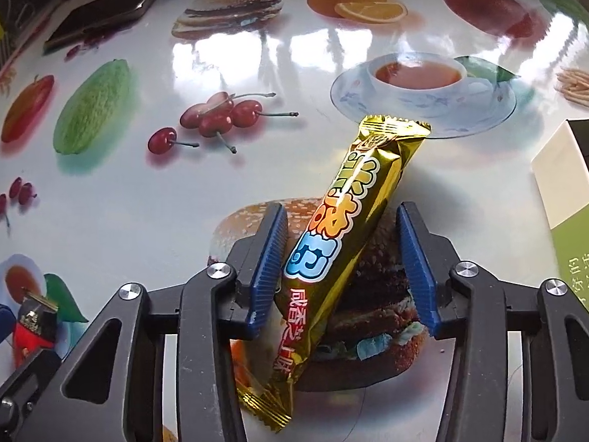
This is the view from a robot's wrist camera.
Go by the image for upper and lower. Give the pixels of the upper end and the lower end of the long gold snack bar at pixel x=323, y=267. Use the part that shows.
x=394, y=109 and x=245, y=416
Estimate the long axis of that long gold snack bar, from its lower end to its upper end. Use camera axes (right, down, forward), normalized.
[0.46, -0.85, 0.25]
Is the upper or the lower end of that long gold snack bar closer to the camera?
lower
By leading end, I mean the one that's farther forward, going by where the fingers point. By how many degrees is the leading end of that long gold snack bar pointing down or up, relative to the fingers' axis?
39° up
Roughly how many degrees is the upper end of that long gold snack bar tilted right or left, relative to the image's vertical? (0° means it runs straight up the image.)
26° right
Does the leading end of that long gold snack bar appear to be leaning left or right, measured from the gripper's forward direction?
right
